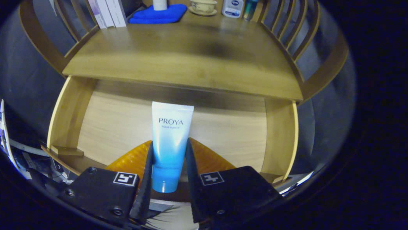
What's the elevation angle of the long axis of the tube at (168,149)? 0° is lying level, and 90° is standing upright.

22°.

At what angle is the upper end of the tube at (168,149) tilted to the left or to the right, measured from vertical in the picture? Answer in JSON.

{"direction": "right", "degrees": 5}

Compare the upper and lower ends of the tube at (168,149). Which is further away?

The lower end.

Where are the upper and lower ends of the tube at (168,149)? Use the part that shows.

(172,103) and (164,193)

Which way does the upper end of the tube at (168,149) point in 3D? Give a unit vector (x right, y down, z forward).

[0.07, -0.99, -0.10]

